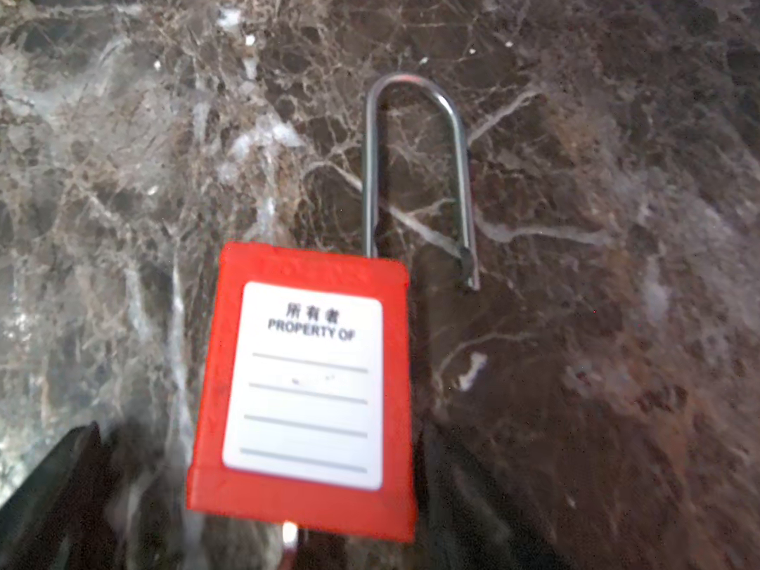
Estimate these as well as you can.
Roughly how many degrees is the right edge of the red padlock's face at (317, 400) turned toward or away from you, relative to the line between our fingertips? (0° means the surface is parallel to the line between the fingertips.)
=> 0°
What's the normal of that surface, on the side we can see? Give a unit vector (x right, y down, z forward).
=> [0.24, -0.26, -0.93]
